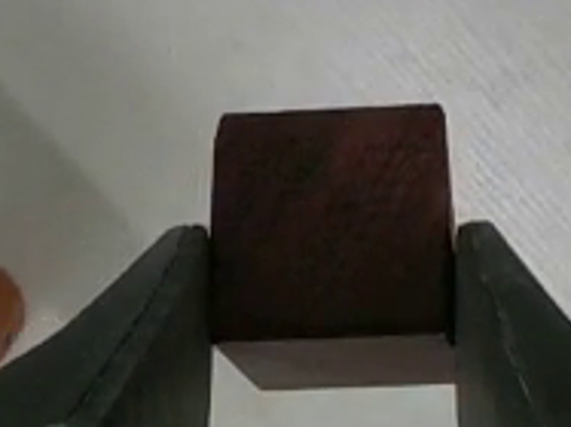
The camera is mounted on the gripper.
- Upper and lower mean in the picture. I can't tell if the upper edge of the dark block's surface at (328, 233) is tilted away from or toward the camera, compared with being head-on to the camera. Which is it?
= away from the camera
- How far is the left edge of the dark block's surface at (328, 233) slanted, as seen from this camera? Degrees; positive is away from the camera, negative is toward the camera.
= 6
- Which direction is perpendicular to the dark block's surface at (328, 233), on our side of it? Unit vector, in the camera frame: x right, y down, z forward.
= (-0.14, -0.23, -0.96)
